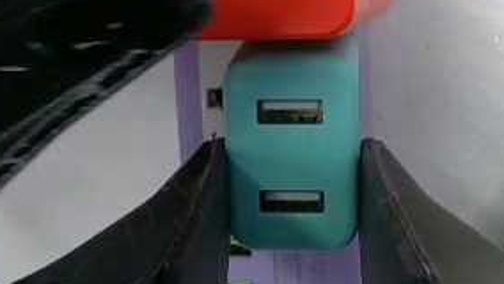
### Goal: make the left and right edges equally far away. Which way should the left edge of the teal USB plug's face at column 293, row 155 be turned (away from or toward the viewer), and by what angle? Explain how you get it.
Normal (right, down, forward): x=-0.17, y=0.26, z=-0.95
Result: turn it 7° toward the viewer

